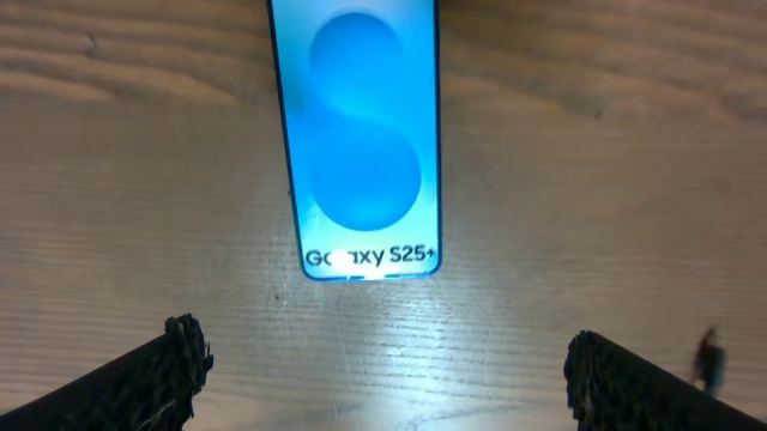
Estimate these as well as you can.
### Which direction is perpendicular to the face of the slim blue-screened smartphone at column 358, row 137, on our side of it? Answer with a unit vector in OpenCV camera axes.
x=0.00, y=0.29, z=-0.96

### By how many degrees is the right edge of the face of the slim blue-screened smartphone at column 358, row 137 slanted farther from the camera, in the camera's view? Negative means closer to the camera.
-3

